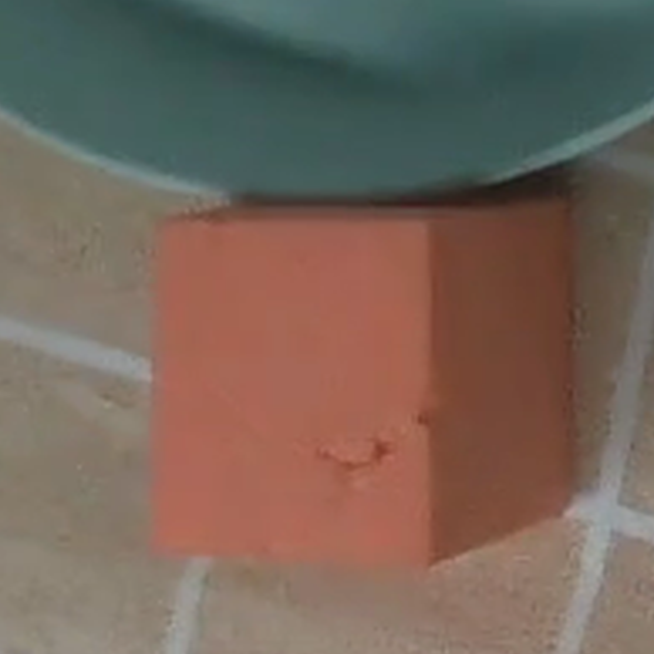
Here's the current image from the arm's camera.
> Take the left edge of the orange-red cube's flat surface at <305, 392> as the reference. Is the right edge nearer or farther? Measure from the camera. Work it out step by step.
Normal (right, down, forward): [-0.46, 0.10, -0.88]
Result: nearer
